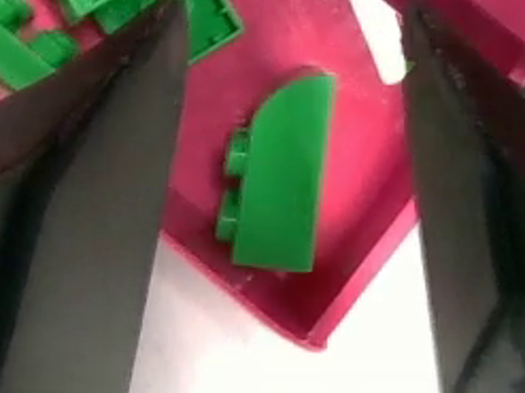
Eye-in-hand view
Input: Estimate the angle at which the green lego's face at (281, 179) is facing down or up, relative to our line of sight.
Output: 12° down
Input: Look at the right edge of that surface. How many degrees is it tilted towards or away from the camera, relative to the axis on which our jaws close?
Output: 11° away from the camera
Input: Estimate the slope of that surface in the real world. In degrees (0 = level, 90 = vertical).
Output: 5°
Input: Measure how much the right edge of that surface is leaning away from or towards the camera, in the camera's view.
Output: 9° away from the camera
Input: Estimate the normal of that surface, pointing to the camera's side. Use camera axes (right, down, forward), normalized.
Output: (0.12, 0.22, -0.97)
